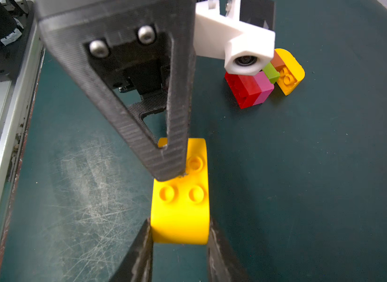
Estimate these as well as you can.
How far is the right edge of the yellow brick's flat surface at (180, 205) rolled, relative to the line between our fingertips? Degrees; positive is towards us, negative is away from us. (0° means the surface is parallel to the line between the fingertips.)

2

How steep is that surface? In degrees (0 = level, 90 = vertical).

9 degrees

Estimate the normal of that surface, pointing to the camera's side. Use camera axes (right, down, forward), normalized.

x=0.08, y=-0.26, z=-0.96

